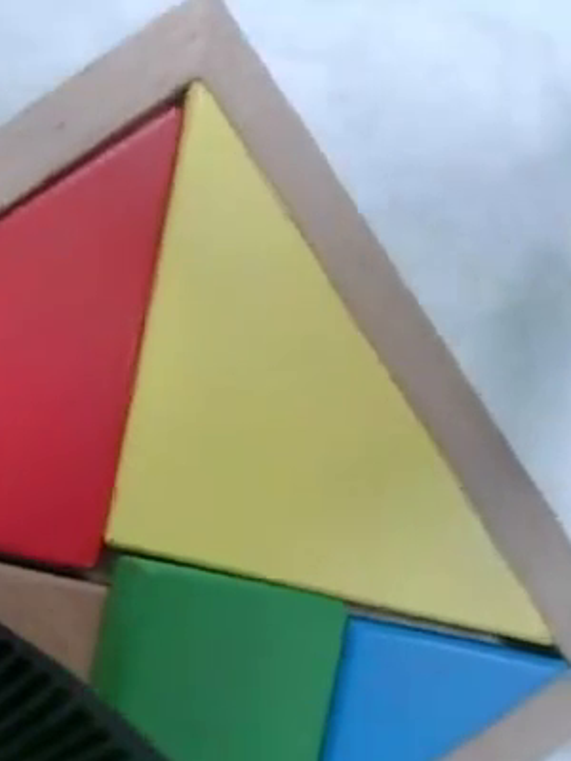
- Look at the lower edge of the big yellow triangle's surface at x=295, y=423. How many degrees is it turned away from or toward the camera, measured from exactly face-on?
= 0 degrees
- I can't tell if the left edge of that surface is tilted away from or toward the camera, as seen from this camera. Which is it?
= toward
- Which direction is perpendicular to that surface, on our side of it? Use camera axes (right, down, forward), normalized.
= (0.39, -0.05, -0.92)
